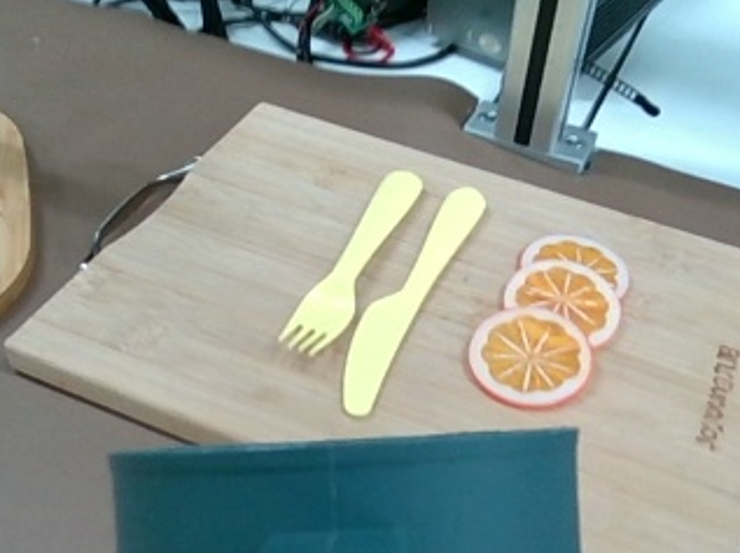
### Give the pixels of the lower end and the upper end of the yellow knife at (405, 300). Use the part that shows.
(337, 407) and (475, 190)

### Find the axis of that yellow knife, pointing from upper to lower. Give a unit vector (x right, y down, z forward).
(-0.41, 0.59, -0.70)

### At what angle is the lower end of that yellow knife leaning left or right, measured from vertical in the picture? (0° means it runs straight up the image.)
33 degrees left

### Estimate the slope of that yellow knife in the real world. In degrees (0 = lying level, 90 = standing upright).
2 degrees

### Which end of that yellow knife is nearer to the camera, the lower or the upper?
Lower

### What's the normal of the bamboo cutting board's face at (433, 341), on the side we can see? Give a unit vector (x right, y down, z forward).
(0.05, -0.76, -0.65)

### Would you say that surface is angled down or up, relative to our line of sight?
Up

